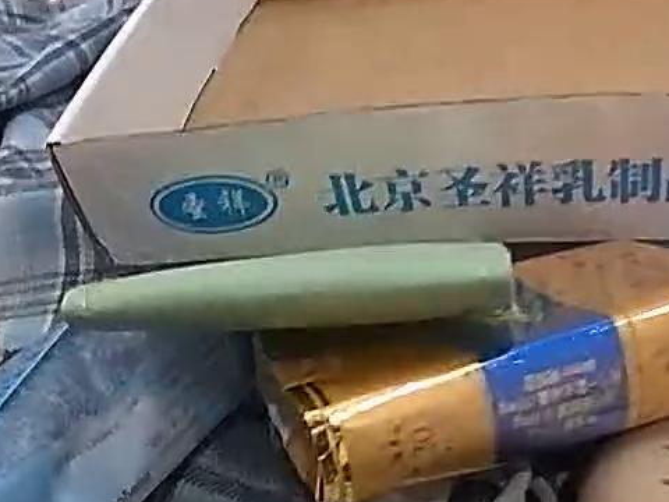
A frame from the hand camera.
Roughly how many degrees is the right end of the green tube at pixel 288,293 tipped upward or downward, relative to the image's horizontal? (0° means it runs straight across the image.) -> 4° up
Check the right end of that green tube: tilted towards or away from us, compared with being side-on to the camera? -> towards
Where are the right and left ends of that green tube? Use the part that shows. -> 514,280 and 61,311
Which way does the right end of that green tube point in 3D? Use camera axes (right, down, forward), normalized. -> [0.99, -0.07, -0.14]
